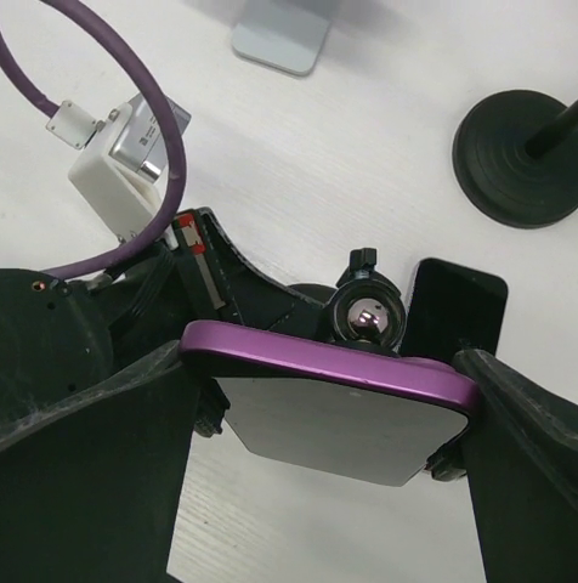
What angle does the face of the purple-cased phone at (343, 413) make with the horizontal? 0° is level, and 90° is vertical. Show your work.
Normal (right, down, forward): x=-0.22, y=0.85, z=-0.48
Up: x=0.03, y=-0.18, z=-0.98
Result: 72°
